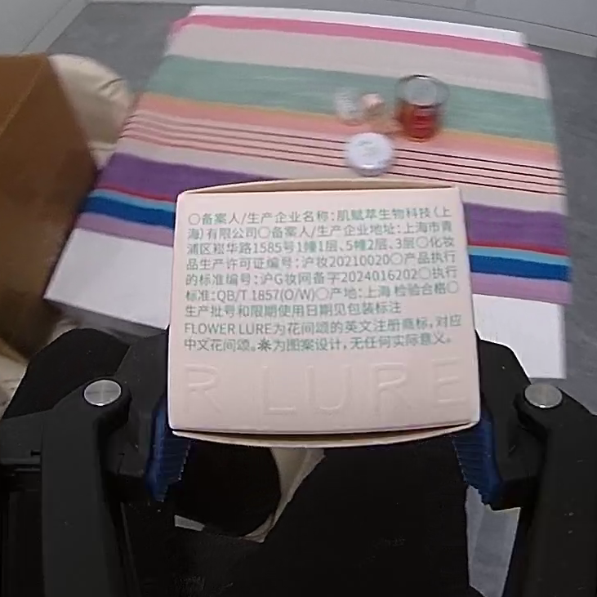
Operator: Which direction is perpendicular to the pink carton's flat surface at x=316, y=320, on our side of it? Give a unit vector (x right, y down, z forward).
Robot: [-0.05, -0.16, -0.99]
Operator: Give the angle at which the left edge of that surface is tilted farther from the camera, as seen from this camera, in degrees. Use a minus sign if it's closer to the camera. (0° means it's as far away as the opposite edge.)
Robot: 1
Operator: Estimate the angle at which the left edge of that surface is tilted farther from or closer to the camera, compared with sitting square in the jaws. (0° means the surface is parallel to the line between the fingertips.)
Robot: 1 deg farther from the camera
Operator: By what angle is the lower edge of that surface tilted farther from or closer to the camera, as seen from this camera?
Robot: 7 deg closer to the camera
